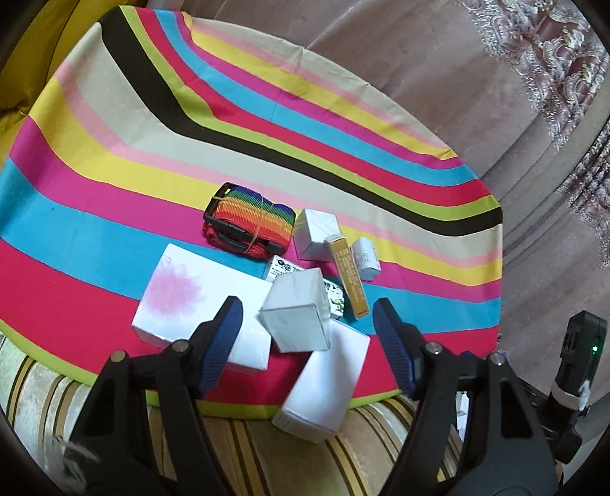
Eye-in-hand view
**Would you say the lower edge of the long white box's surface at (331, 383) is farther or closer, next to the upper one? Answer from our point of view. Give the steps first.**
Normal (right, down, forward): (0.41, -0.69, -0.60)
Result: Closer.

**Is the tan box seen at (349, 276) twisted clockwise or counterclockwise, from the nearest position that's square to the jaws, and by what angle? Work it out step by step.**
Ends: upper (334, 235); lower (363, 317)
Axis, lower to upper (right, down, forward): (-0.36, -0.91, -0.19)
Fingers: (0.00, -0.30, 0.95)
Result: 22° counterclockwise.

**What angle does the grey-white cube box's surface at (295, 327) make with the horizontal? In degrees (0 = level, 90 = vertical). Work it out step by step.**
Normal (right, down, forward): (-0.13, 0.42, -0.90)
Up: (0.46, -0.56, -0.69)
Result: 71°.

